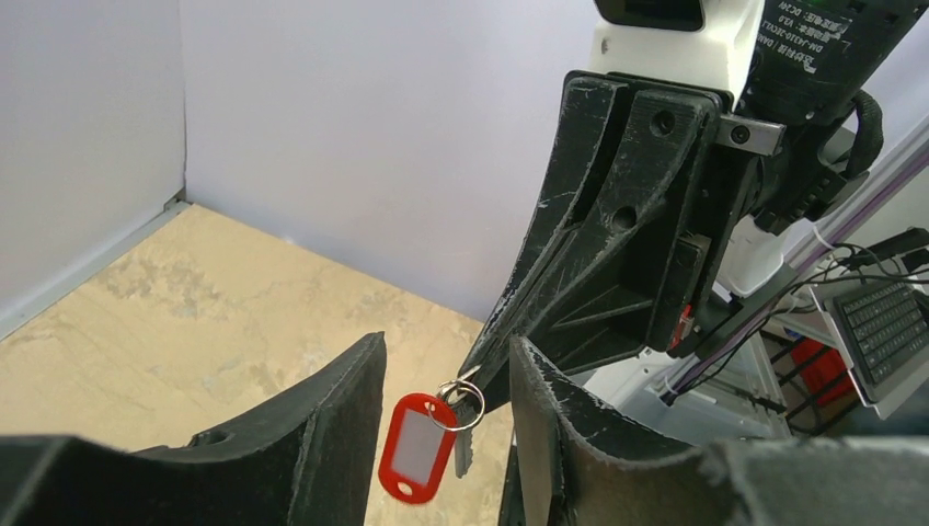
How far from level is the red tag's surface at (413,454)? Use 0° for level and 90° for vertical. 44 deg.
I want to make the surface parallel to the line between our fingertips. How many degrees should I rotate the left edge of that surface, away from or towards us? 0 deg.
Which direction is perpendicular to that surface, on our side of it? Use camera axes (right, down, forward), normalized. (0.00, -0.15, -0.99)
